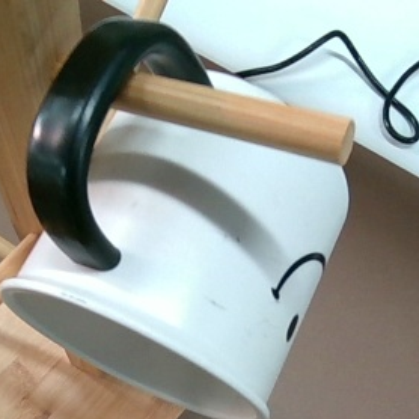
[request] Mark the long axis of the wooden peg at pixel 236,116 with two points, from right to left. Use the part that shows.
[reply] 352,145 and 117,88
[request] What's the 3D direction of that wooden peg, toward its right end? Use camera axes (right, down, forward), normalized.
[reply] (0.85, 0.25, -0.46)
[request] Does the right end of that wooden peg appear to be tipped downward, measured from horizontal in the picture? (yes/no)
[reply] yes
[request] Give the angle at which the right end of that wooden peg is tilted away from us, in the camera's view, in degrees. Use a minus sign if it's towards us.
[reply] -28
